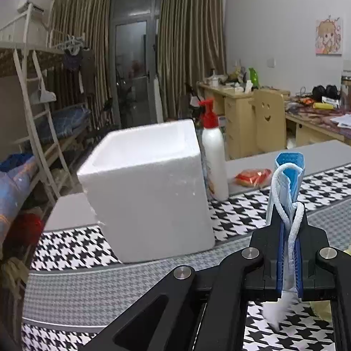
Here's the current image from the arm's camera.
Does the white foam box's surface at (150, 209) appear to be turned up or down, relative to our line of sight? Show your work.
Normal (right, down, forward): [0.01, 0.46, -0.89]
Result: down
